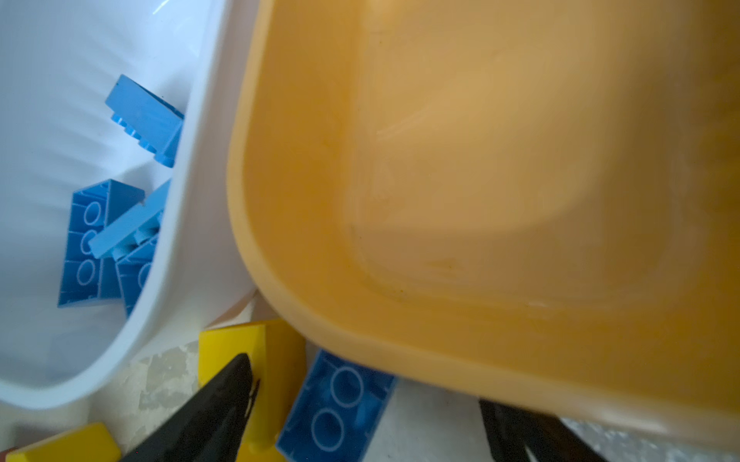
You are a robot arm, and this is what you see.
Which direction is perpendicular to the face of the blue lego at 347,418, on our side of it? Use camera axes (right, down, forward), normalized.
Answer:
x=-0.24, y=-0.20, z=-0.95
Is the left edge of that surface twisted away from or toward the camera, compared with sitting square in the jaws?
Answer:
Away.
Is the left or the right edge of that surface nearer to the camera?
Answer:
Right.
